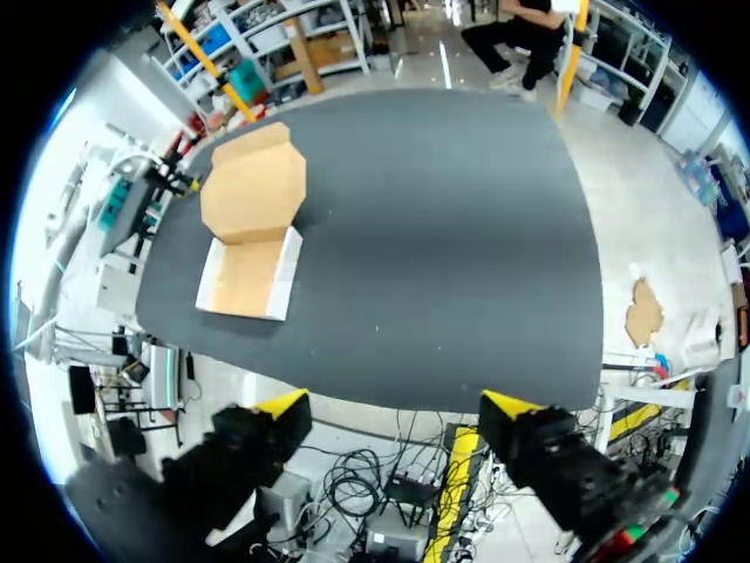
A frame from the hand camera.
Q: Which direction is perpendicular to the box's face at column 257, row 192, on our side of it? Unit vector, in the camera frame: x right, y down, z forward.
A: [-0.24, 0.27, -0.93]
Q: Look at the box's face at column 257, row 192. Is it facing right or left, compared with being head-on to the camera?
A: left
